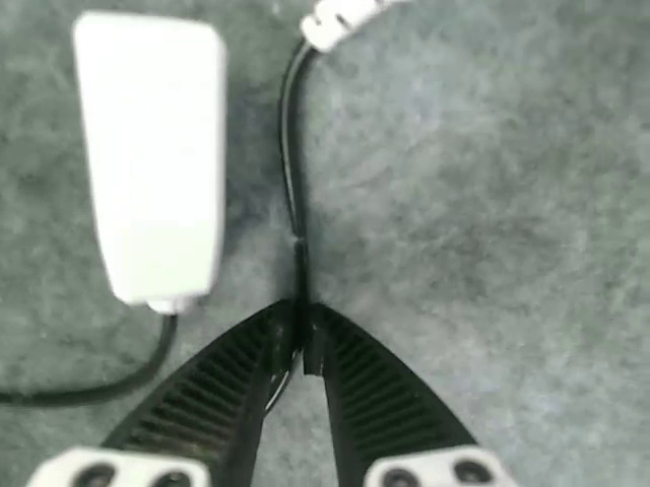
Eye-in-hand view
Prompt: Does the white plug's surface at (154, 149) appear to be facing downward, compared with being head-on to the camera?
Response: yes

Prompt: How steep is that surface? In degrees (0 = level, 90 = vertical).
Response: 19 deg

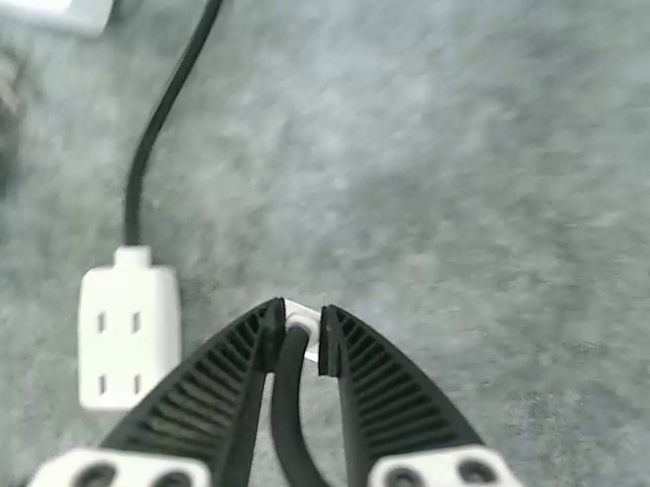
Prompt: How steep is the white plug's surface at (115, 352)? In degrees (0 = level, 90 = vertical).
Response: 8 deg

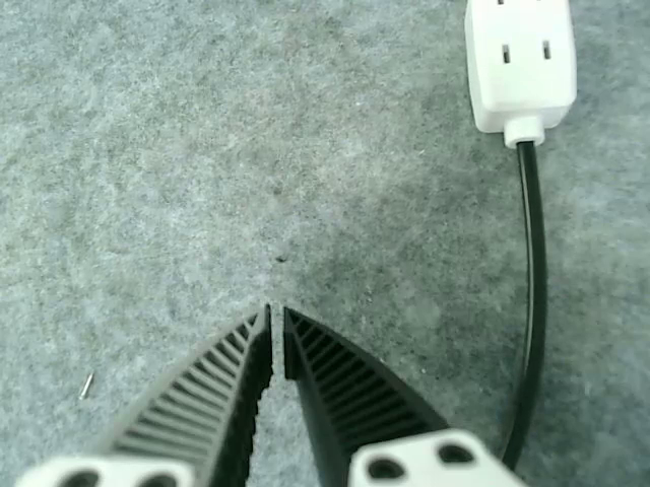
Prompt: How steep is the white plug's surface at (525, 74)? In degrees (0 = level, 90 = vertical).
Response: 3 deg

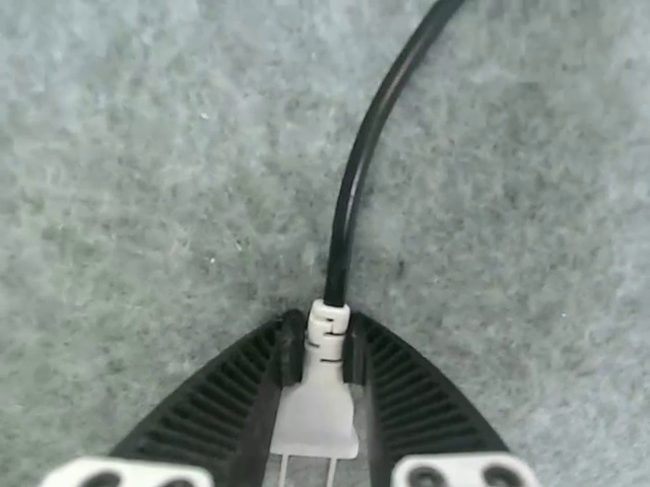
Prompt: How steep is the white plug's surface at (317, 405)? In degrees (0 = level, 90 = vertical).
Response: 15 deg

